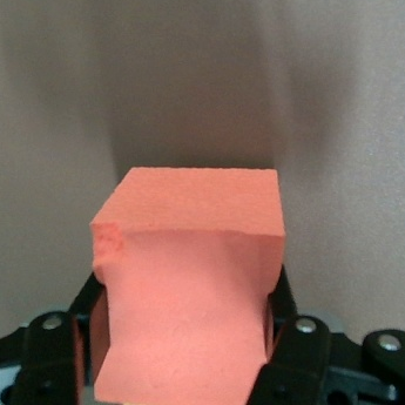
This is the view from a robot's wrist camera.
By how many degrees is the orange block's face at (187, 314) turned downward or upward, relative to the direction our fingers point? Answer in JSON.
{"direction": "down", "degrees": 6}
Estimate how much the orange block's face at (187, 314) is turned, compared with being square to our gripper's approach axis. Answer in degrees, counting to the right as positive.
-3
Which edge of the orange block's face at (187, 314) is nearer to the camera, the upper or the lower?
the upper edge
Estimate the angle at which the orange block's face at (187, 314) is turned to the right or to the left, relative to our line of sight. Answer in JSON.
{"direction": "left", "degrees": 8}
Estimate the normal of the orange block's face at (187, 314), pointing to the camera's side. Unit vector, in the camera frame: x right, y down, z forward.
[-0.09, 0.35, -0.93]
